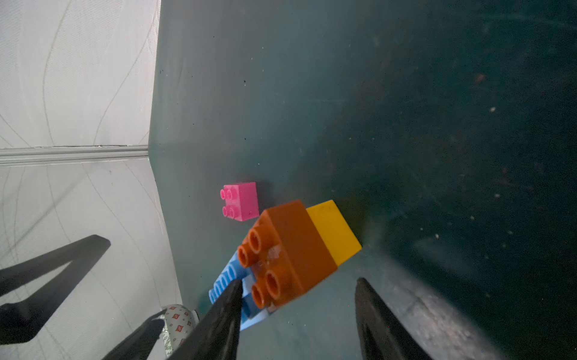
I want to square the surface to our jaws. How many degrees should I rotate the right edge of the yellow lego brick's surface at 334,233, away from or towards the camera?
Turn it 28° towards the camera
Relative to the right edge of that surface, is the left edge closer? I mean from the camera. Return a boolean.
True
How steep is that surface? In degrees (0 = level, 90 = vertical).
88°
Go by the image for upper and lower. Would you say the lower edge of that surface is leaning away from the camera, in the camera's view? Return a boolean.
False
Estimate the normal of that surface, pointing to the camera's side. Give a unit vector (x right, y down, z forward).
x=0.46, y=-0.57, z=-0.68
